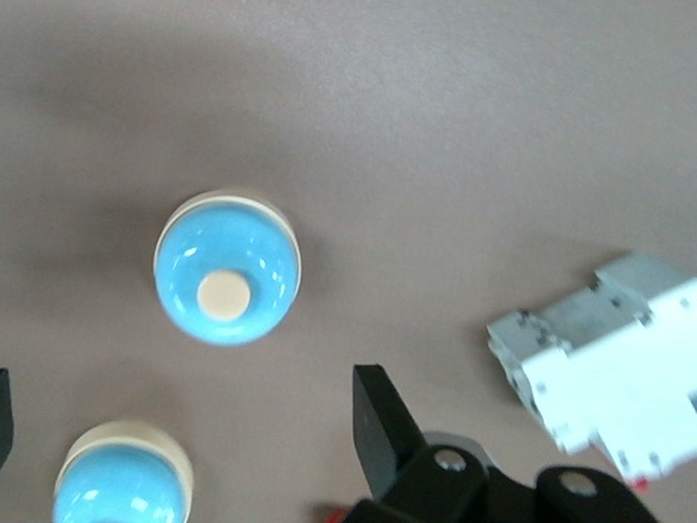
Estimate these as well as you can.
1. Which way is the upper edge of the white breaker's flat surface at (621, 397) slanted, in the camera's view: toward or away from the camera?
toward
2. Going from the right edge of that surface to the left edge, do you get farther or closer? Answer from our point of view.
closer
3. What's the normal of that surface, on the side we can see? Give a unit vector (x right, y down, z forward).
(0.15, 0.33, -0.93)
